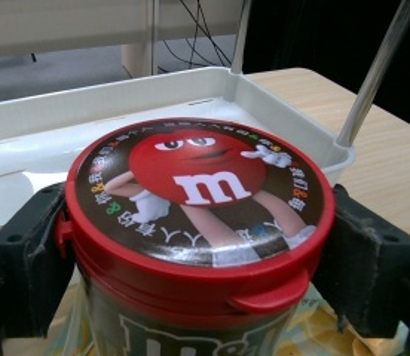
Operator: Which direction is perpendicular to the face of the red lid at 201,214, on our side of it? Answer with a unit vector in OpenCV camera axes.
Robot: x=0.11, y=-0.81, z=-0.58
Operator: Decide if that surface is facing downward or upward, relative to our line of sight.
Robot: Up
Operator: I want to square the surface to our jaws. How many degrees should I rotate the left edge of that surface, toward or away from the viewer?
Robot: Turn it away from the viewer by 1°
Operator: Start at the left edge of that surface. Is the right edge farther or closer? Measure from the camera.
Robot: Farther
